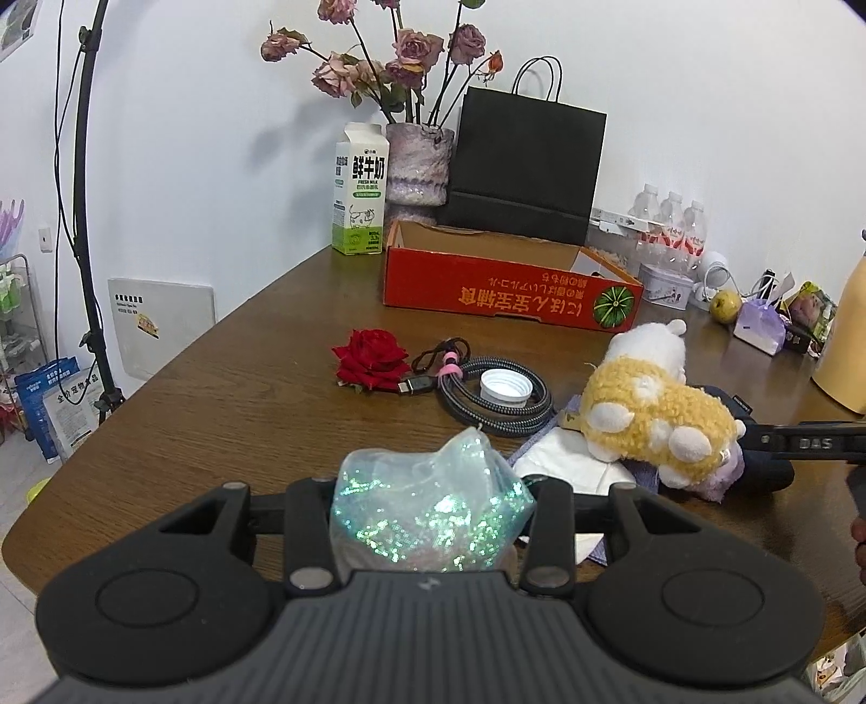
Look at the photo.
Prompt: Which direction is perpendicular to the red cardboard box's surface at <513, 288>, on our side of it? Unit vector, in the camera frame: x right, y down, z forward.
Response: (0.04, 0.50, -0.87)

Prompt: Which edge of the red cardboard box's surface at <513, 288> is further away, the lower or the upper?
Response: lower

